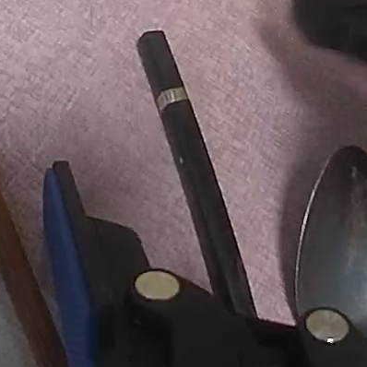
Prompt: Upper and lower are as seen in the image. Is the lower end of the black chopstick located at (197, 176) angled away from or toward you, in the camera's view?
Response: toward

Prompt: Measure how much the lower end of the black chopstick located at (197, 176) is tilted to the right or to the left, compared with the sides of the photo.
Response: 18 degrees right

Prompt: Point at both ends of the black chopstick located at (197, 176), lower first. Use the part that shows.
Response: (241, 322) and (146, 32)

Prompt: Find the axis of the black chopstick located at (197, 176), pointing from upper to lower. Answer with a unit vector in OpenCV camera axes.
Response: [0.31, 0.92, -0.22]

